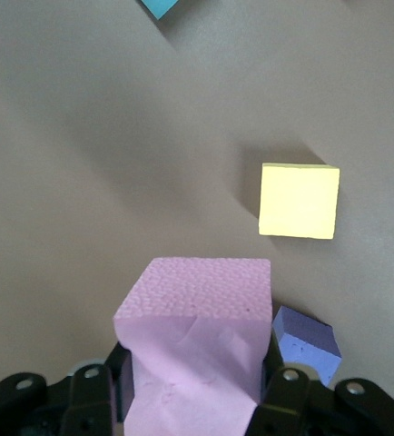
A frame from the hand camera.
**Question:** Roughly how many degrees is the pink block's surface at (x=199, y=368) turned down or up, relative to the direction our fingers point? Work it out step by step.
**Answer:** Normal (right, down, forward): (-0.14, 0.22, -0.96)
Fingers: (0.07, -0.08, 0.99)
Result: 8 degrees down

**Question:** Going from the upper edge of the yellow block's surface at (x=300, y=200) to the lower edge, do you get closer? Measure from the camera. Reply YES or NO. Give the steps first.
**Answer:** Normal (right, down, forward): (-0.20, 0.20, -0.96)
Result: NO

